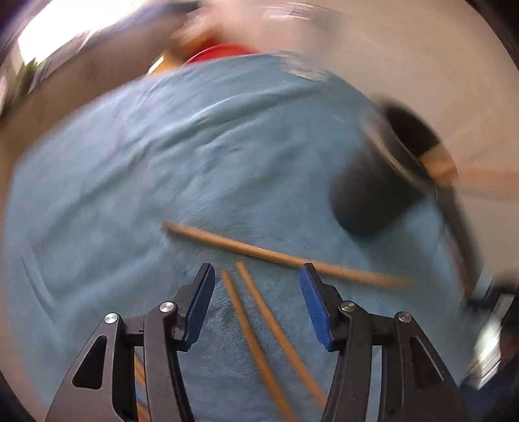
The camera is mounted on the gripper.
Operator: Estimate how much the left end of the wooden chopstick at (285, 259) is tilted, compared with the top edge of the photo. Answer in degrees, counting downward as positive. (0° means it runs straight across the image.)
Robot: -14
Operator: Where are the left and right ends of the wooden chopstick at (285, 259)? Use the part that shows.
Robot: (162, 223) and (408, 284)
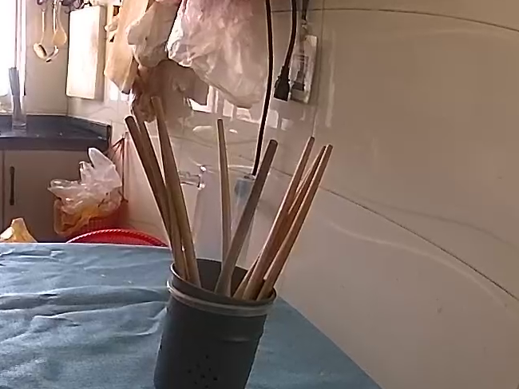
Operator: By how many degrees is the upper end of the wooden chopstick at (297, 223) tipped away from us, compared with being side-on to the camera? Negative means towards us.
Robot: 17
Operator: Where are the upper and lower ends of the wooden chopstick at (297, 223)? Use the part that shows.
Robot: (329, 144) and (261, 301)
